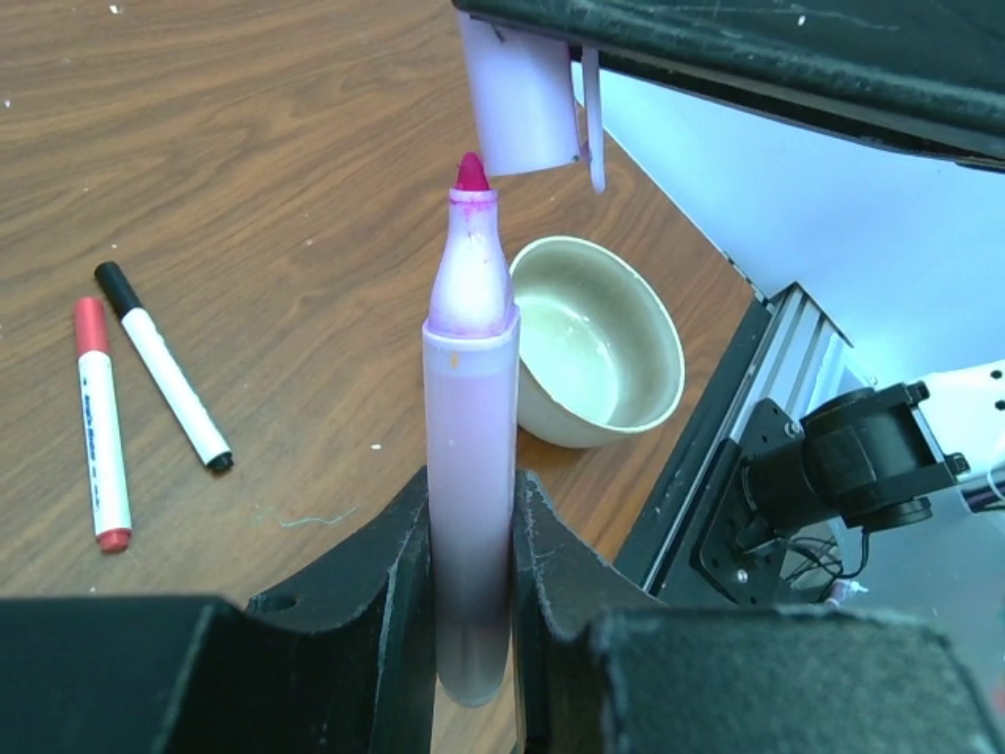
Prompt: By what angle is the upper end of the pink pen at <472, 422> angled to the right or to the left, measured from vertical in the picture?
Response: Right by 2°

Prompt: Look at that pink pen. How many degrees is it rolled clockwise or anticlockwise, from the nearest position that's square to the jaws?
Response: Clockwise by 3°

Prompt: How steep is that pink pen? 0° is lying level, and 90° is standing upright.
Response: 46°

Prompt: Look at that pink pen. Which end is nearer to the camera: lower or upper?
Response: Upper

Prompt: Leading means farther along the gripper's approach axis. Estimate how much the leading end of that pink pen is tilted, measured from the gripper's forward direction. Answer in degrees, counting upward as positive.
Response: 66

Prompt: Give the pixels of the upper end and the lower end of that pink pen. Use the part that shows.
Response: <479, 153> and <464, 706>

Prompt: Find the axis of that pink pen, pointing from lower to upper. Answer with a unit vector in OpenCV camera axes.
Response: [0.04, -0.91, -0.40]

